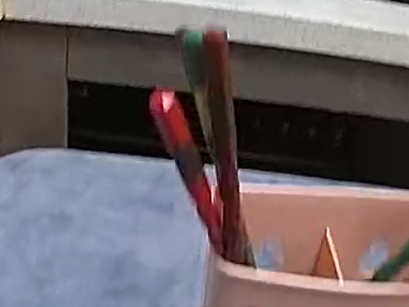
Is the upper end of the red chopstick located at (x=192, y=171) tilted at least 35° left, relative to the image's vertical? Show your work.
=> Ends: upper (x=157, y=89); lower (x=225, y=254)
Result: no
